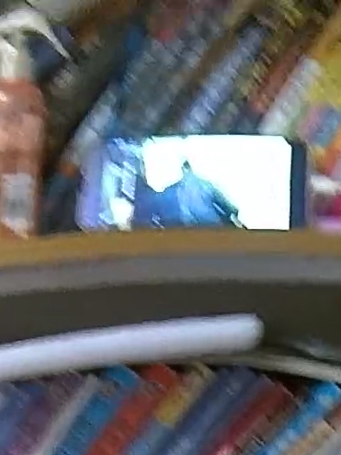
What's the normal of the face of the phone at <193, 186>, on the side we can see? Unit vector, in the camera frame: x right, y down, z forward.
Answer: (-0.01, -0.34, -0.94)
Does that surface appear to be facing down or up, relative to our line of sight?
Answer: up
